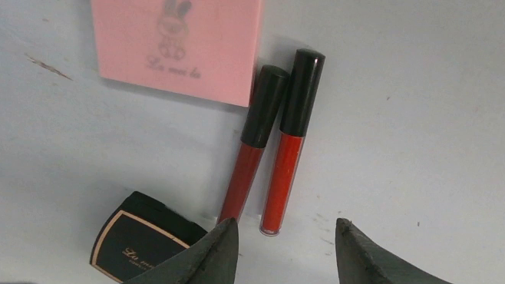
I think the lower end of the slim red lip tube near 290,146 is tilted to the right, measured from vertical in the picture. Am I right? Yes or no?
No.
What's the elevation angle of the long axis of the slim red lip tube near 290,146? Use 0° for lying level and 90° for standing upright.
0 deg.
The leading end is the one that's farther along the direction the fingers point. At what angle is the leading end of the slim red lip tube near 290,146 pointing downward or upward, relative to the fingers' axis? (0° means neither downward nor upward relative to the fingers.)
72 deg up.
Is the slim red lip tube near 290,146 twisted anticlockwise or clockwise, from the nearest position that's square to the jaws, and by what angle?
12 deg clockwise.
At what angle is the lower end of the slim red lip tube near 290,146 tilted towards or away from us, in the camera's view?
27 deg away.
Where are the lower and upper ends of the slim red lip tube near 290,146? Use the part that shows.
270,236 and 311,50
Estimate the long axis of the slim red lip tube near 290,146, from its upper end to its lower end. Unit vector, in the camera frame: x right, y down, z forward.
[-0.14, 0.89, 0.43]
